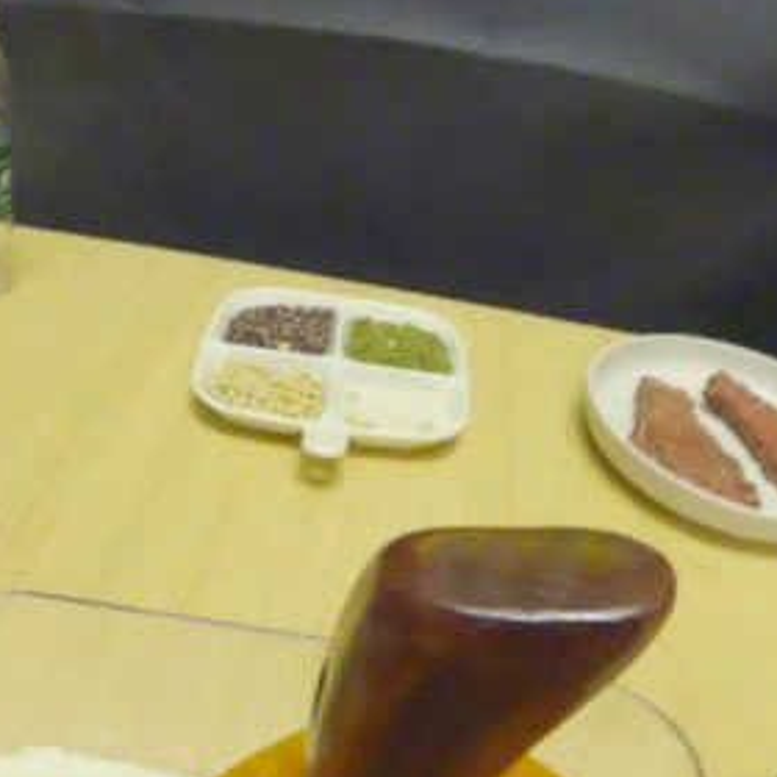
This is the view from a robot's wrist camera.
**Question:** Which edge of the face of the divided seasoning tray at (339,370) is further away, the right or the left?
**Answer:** Right.

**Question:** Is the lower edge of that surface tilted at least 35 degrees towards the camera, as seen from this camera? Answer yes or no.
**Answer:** Yes.

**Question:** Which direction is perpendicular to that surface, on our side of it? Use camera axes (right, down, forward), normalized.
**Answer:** x=0.17, y=-0.83, z=-0.53

